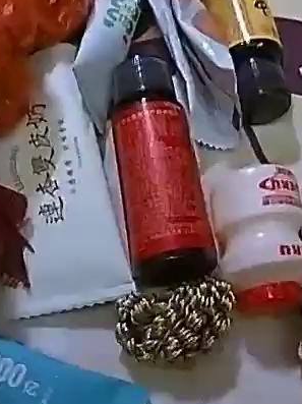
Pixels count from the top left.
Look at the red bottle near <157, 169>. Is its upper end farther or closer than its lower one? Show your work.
Ends: upper <130, 55>; lower <183, 283>
Axis, lower to upper (right, down, forward): [-0.19, -0.88, 0.43]
Result: farther
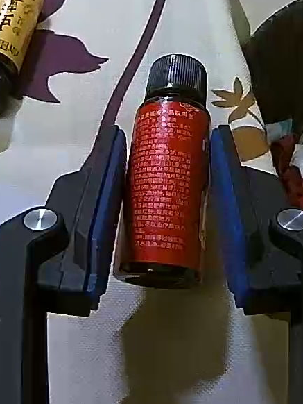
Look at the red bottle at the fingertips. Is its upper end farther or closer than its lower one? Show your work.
Ends: upper <180, 54>; lower <155, 287>
Axis, lower to upper (right, down, forward): [0.11, -0.94, 0.33]
Result: farther
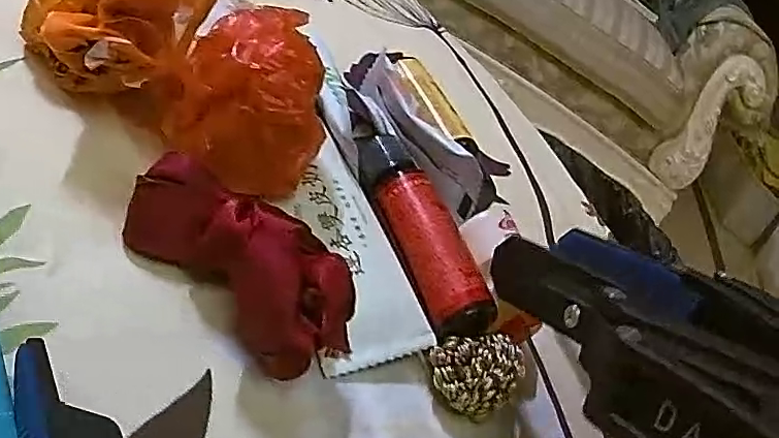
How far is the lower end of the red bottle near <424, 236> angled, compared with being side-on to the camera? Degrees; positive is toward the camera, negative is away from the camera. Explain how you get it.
Ends: lower <475, 339>; upper <366, 137>
Axis, upper to lower (right, down, forward): [0.44, 0.74, -0.50]
Result: 28
